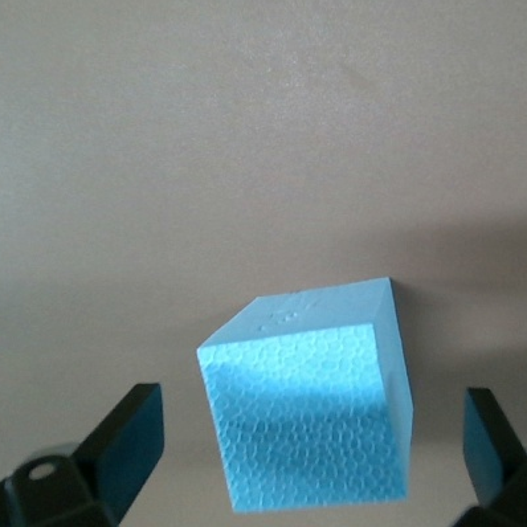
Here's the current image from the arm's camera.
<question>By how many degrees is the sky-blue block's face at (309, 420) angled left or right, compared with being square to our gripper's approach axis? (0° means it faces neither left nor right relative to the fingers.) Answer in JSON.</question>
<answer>{"direction": "left", "degrees": 10}</answer>
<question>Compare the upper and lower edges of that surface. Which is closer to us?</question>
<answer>The upper edge</answer>
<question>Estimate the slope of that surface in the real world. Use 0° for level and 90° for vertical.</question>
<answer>1 degree</answer>
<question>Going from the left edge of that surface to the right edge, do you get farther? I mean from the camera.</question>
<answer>No</answer>
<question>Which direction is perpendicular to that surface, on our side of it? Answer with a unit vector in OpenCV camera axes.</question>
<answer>[-0.33, 0.16, -0.93]</answer>
